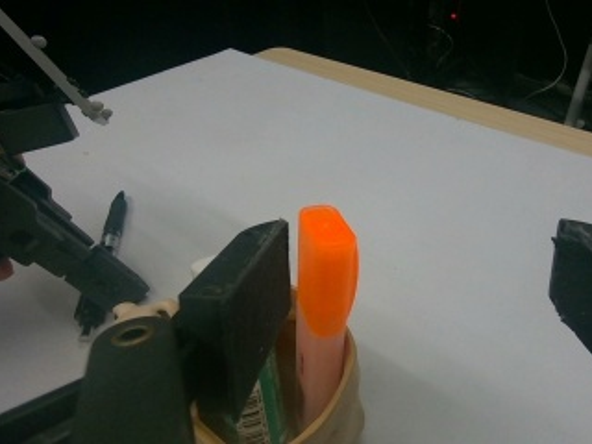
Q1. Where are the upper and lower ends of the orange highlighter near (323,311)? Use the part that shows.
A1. (331,206) and (314,428)

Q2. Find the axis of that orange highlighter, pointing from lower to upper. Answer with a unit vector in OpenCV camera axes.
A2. x=0.02, y=-0.86, z=-0.51

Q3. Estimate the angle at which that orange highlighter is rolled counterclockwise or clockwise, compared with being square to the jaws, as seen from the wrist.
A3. CW by 7 degrees

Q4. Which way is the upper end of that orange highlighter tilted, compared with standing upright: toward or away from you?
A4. away

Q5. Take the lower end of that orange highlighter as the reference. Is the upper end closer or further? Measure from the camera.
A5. closer

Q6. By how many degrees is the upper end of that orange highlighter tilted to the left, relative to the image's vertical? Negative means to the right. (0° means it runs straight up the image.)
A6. -4

